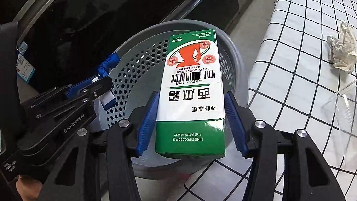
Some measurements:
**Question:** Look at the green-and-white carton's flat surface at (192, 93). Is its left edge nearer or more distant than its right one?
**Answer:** more distant

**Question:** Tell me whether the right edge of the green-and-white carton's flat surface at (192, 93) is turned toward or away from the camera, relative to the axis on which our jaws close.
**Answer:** toward

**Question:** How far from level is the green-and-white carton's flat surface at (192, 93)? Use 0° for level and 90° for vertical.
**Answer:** 4°

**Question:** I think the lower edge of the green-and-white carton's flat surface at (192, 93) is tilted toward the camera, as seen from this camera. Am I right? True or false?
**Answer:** true

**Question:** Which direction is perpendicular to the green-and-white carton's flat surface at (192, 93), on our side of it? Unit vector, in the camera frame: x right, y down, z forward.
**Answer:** (-0.28, -0.38, -0.88)

